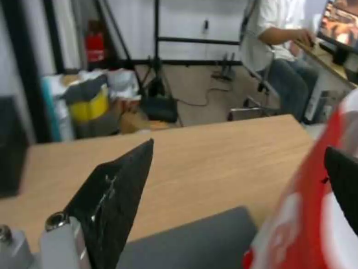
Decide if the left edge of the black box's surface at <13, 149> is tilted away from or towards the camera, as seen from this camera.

Towards the camera.

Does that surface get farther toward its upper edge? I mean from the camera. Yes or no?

Yes.

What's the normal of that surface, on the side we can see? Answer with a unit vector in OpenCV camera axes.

x=0.97, y=-0.07, z=0.22

